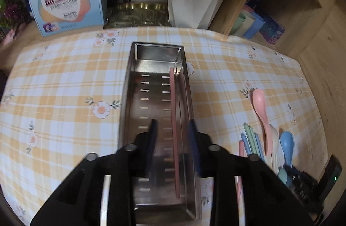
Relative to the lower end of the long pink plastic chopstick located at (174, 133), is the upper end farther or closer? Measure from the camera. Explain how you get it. Ends: upper (171, 67); lower (178, 199)
Axis, lower to upper (right, down, forward): x=-0.05, y=-0.94, z=0.33
Result: farther
